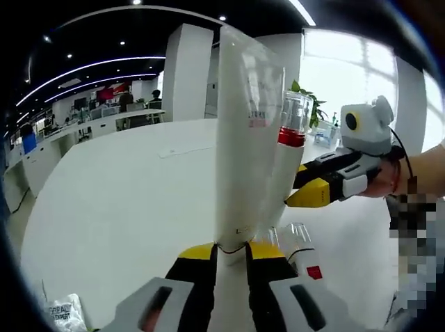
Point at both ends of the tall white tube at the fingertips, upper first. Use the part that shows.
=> (254, 27) and (233, 252)
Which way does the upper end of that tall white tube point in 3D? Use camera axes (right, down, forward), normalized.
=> [0.04, -0.93, -0.37]
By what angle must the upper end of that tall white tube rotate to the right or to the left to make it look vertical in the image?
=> Turn it 5 deg to the left.
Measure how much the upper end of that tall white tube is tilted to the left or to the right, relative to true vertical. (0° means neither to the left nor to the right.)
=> 2 deg to the left.
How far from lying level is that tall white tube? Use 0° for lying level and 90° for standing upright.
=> 86 deg.
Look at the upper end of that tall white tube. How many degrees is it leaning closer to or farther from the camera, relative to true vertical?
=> 3 deg farther from the camera.
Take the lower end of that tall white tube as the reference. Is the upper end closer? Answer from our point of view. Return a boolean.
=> True
